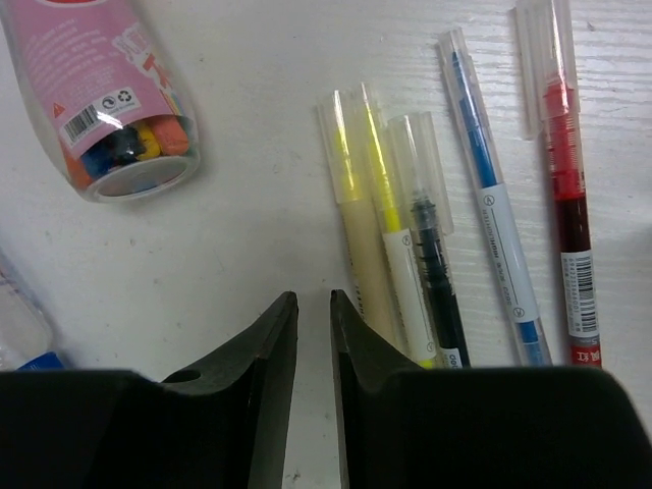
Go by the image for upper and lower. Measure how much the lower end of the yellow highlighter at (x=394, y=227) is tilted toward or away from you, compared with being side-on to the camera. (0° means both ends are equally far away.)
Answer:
3 deg away
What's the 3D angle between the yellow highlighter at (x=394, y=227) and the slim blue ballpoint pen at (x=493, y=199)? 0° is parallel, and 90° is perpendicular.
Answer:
2 deg
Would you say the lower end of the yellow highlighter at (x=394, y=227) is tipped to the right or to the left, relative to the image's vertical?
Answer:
Right
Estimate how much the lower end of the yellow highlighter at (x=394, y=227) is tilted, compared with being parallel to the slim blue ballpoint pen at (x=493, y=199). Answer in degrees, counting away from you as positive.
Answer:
0
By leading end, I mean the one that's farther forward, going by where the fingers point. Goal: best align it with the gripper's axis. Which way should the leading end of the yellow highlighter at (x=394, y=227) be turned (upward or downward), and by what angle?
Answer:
Turn it 44 deg down
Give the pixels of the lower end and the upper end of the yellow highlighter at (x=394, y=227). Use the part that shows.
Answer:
(x=428, y=368) and (x=359, y=84)
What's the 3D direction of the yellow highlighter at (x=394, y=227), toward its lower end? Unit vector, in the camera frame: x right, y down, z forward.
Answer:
[0.24, 0.97, 0.05]
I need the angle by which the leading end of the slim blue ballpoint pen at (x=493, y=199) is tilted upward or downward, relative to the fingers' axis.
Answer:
44 deg up
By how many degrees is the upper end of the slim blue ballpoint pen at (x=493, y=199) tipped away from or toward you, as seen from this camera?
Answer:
4 deg toward
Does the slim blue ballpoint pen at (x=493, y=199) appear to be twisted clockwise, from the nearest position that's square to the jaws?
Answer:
Nope
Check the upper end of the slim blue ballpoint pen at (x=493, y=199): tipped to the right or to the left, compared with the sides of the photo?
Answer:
Left
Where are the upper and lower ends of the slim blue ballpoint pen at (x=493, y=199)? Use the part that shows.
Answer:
(x=449, y=31) and (x=534, y=366)
